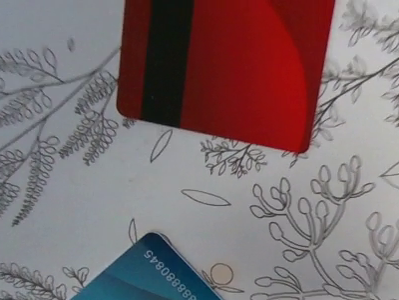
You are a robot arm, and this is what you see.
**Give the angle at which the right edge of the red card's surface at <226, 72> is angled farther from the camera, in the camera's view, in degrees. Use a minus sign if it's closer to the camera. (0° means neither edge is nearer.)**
-18

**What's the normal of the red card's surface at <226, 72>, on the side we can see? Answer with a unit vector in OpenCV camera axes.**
(-0.36, 0.02, -0.93)

